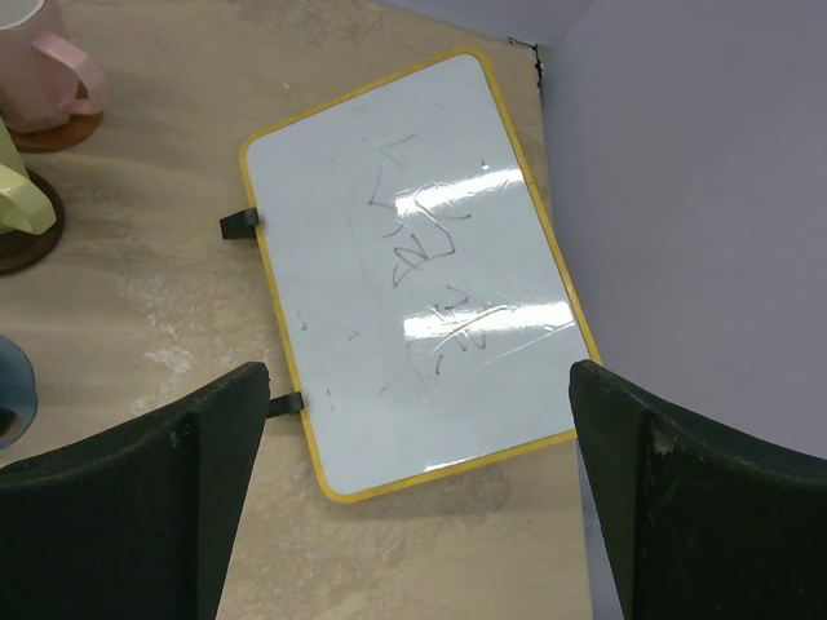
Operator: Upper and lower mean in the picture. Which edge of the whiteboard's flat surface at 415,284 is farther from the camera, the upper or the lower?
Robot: The upper edge.
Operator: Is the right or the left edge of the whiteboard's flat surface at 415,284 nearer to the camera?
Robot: The right edge.
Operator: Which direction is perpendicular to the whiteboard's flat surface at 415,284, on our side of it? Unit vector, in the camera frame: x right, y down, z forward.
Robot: [-0.22, -0.16, -0.96]
